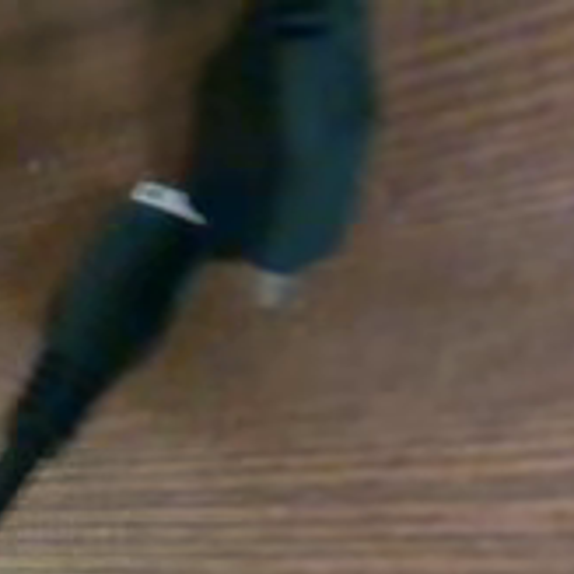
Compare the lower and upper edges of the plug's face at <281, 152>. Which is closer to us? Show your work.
Normal (right, down, forward): [-0.36, -0.09, -0.93]
Result: Lower

